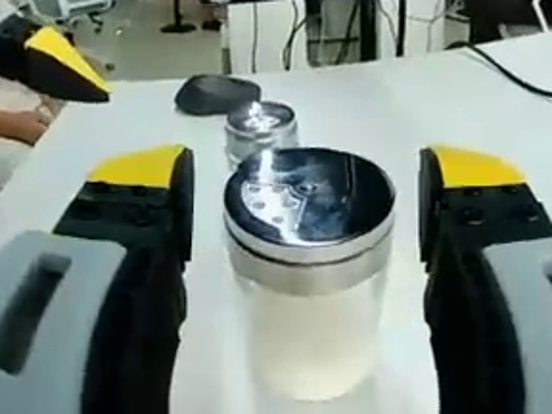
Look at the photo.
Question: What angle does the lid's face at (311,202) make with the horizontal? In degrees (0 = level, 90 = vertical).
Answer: 3°

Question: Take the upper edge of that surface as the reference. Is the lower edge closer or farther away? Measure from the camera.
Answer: Closer

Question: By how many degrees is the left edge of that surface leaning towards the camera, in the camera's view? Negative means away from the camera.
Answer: -3

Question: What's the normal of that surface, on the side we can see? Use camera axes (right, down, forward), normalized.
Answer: (-0.07, -0.75, -0.66)

